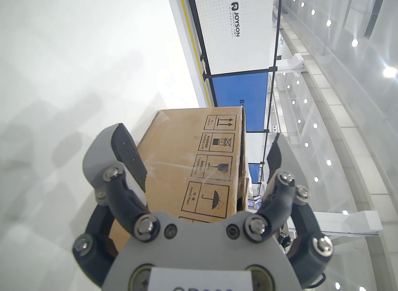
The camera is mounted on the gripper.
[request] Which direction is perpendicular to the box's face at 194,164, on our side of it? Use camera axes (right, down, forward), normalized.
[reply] (-0.25, -0.57, -0.78)
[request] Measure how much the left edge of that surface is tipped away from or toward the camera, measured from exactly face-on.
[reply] 18 degrees away from the camera
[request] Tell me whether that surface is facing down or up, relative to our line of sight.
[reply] up
